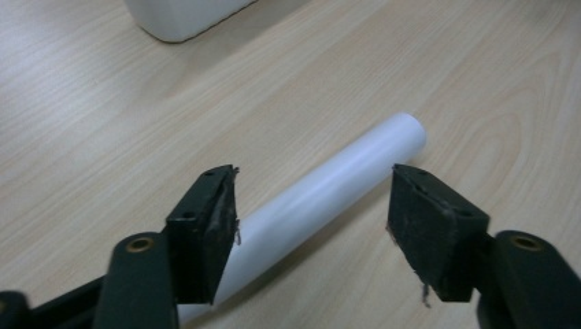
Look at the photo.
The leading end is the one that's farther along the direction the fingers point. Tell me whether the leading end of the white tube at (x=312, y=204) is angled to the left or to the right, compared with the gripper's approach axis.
right
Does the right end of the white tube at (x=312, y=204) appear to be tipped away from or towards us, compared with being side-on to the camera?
away
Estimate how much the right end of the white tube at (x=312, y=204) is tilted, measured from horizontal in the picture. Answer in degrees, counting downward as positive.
-39
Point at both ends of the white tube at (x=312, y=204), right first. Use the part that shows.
(x=416, y=120) and (x=206, y=288)
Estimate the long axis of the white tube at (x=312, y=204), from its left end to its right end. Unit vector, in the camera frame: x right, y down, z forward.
[0.77, -0.56, 0.29]
